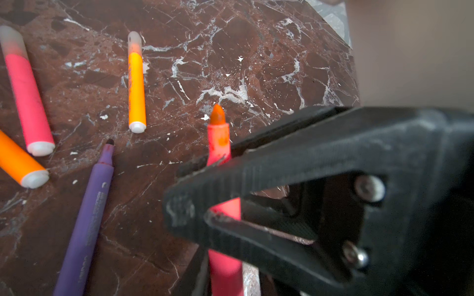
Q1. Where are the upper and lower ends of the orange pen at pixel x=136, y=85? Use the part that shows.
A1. x=134, y=31 and x=138, y=133

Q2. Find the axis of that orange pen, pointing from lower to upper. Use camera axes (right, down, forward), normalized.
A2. x=-0.25, y=-0.90, z=0.35

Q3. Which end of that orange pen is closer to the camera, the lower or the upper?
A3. lower

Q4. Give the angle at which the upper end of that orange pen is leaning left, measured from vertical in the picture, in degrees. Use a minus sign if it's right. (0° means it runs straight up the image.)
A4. 2

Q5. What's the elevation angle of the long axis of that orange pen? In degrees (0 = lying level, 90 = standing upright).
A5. 0°

